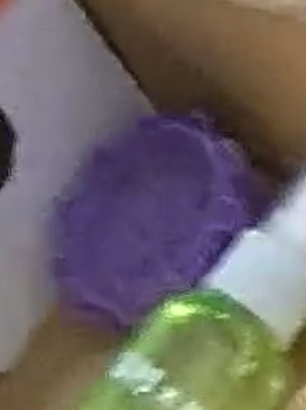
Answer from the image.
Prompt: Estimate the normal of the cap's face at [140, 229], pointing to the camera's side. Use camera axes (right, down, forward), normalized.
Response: (-0.52, -0.50, -0.69)

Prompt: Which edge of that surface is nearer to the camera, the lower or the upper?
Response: lower

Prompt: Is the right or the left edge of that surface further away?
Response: left

